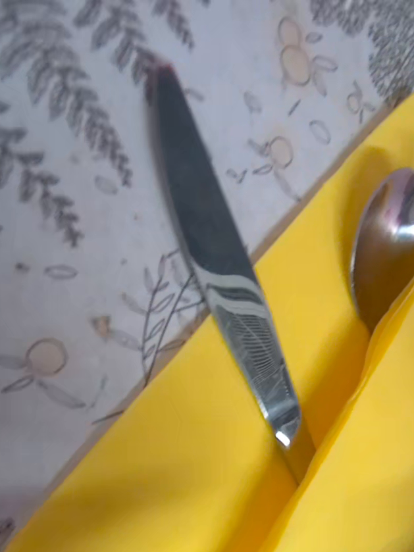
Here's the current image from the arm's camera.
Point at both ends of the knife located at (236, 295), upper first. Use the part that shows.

(145, 72) and (309, 476)

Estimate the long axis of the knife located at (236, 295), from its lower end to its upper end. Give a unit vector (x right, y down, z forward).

x=-0.41, y=-0.91, z=-0.09

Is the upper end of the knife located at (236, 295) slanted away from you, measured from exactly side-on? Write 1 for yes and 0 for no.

0

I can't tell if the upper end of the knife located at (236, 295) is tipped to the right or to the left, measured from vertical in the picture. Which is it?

To the left.

